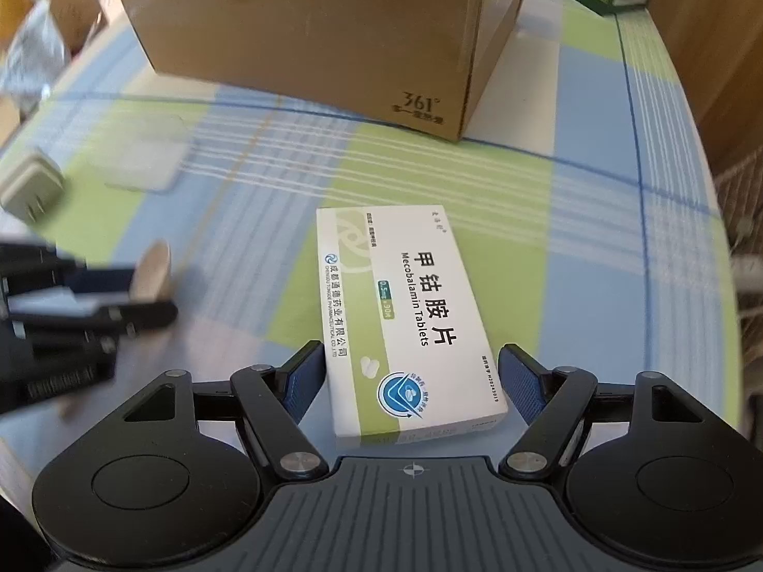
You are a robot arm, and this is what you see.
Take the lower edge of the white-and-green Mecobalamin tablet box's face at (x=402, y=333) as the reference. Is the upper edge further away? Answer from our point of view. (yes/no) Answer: Yes.
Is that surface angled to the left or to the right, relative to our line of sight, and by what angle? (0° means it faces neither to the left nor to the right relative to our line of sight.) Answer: Right by 5°.
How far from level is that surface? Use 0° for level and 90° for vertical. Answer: 11°.
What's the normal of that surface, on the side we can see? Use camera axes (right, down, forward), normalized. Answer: (0.04, -0.52, -0.85)
